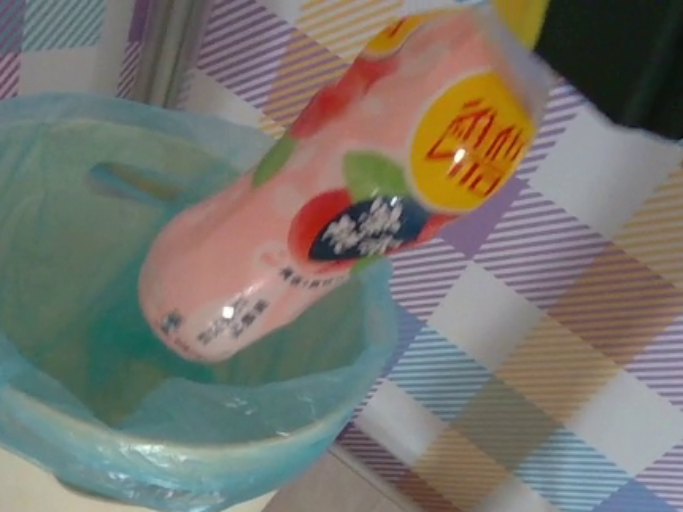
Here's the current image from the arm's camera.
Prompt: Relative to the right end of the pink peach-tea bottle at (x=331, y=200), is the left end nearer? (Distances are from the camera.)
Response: no

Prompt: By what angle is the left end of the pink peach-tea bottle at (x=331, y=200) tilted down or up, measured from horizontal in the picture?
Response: 38 degrees down

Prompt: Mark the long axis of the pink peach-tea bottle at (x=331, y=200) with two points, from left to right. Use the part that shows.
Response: (x=158, y=335) and (x=530, y=47)

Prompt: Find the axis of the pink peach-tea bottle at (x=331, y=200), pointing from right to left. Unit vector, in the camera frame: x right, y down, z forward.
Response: [-0.77, 0.54, 0.35]

